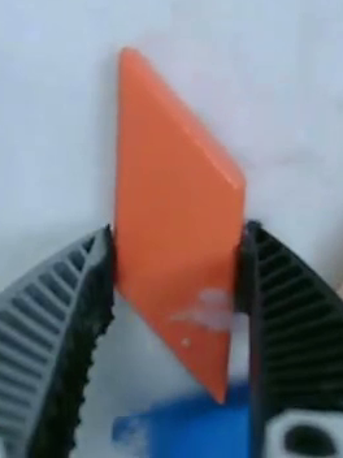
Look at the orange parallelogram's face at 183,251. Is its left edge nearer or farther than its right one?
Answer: Farther
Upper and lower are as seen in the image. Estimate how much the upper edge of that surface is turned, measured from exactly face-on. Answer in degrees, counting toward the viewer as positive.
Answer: 26
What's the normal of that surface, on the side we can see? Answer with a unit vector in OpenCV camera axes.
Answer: x=-0.19, y=0.40, z=-0.90
